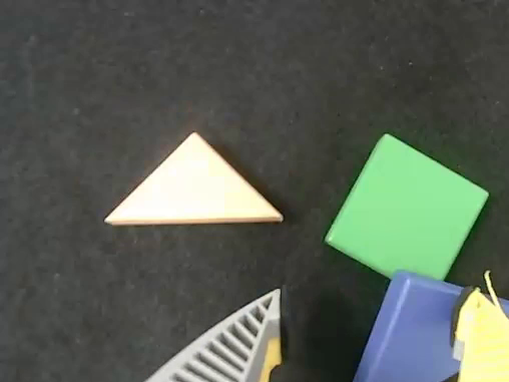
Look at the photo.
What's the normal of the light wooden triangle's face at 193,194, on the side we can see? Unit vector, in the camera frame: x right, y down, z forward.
x=-0.10, y=-0.17, z=-0.98
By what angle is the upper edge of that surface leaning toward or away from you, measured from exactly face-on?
10 degrees away
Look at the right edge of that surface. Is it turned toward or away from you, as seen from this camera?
toward
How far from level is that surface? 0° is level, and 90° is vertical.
2 degrees
